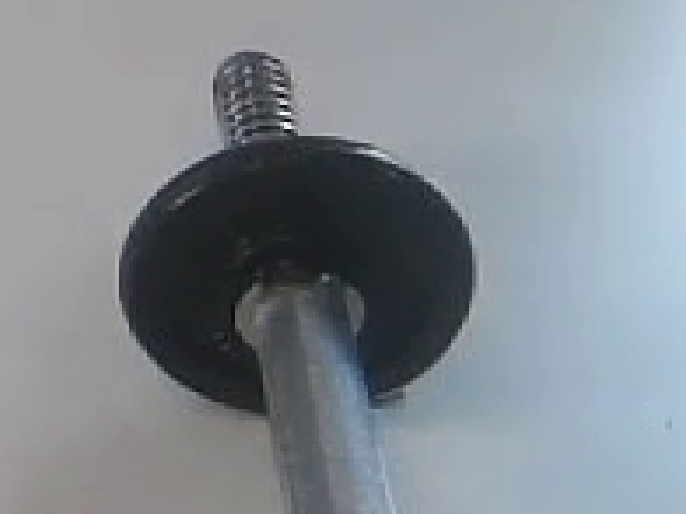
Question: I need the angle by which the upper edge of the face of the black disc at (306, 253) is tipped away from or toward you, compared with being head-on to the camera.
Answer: Toward by 33 degrees

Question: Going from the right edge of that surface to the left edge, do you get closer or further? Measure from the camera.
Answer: Closer

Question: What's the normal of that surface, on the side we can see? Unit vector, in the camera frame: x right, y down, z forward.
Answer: [0.14, 0.54, -0.83]

